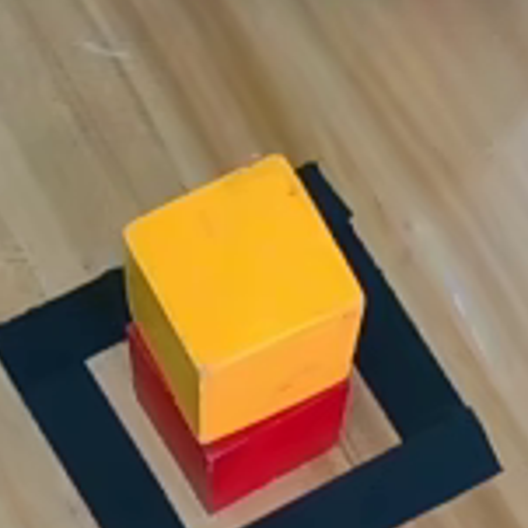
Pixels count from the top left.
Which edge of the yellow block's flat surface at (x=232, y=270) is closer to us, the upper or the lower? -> Lower
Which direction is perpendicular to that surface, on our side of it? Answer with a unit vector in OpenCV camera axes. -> x=0.01, y=-0.45, z=-0.89
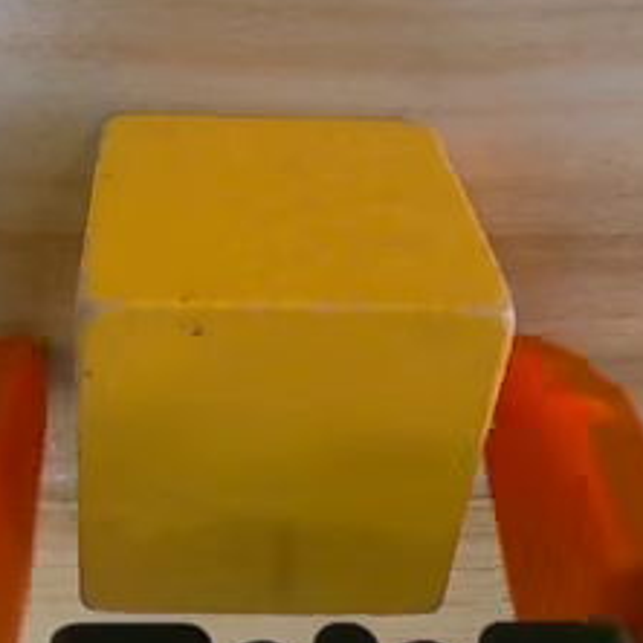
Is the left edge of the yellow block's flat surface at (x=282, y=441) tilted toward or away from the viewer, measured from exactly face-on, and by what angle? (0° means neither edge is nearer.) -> Toward by 4 degrees
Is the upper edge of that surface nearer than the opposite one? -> Yes
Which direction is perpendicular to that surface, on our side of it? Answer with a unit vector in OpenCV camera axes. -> x=0.08, y=0.55, z=-0.83
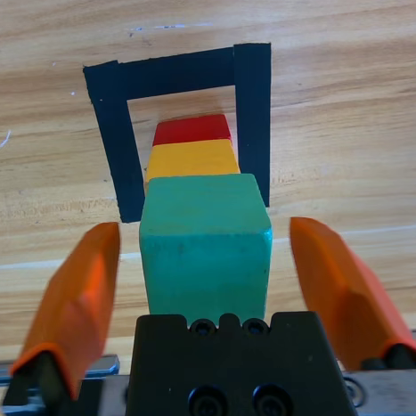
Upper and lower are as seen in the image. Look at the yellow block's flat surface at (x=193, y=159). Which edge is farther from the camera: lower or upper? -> Upper
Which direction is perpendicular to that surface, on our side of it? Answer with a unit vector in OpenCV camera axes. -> x=-0.06, y=-0.85, z=-0.52
